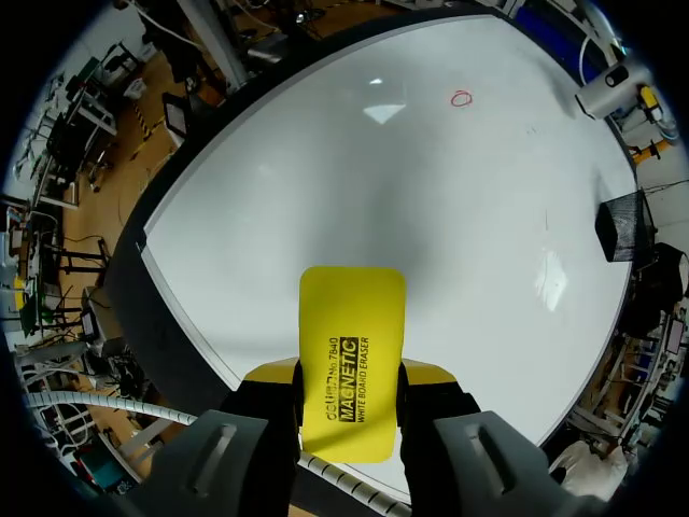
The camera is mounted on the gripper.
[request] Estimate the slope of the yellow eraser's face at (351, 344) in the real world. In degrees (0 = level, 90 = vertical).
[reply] 10°.
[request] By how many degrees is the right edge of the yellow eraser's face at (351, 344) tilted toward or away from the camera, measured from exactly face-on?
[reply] Away from the camera by 2°.
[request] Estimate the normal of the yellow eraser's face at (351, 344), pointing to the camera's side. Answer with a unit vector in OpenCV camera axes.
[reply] x=0.01, y=-0.24, z=-0.97
